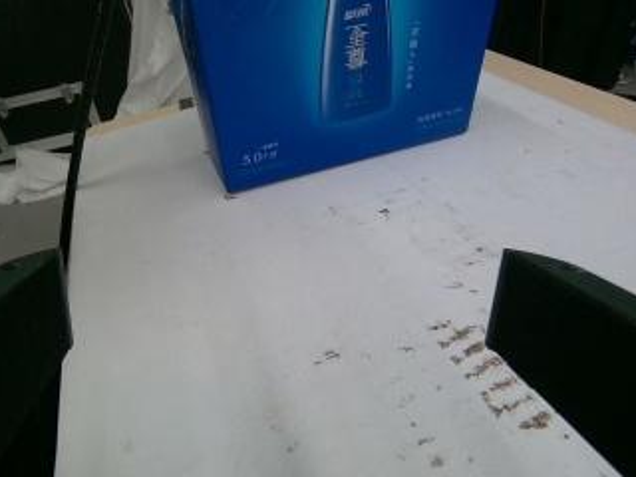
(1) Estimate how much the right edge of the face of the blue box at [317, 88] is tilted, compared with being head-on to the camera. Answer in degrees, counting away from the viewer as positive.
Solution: 24
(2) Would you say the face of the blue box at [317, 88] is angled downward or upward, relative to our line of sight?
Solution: Down.
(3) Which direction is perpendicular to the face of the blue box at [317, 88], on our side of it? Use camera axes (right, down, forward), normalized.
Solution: x=0.37, y=0.60, z=-0.71
